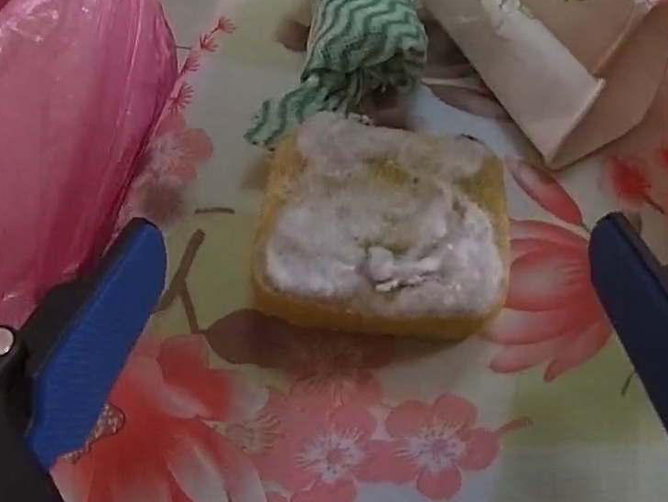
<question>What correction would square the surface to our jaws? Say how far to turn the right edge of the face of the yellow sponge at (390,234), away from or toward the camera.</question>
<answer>Turn it 1° toward the camera</answer>
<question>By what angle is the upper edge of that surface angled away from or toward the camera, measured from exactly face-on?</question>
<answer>29° away</answer>
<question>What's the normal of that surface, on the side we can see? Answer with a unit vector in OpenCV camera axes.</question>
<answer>[-0.04, -0.45, -0.89]</answer>
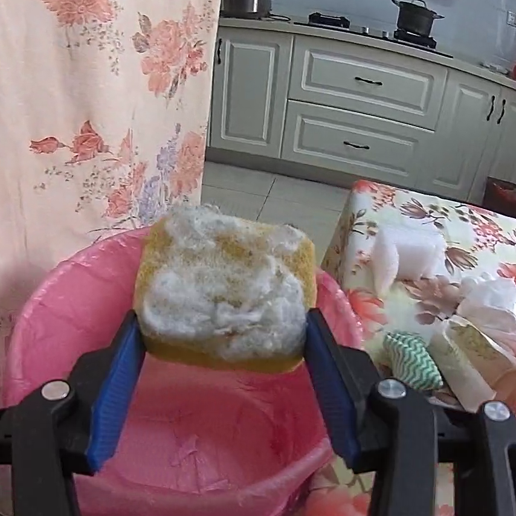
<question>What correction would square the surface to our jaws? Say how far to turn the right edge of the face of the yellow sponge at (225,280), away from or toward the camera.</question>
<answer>Turn it 4° toward the camera</answer>
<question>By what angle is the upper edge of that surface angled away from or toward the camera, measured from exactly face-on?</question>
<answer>29° away</answer>
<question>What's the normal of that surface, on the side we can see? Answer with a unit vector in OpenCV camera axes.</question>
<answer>[0.15, -0.53, -0.83]</answer>
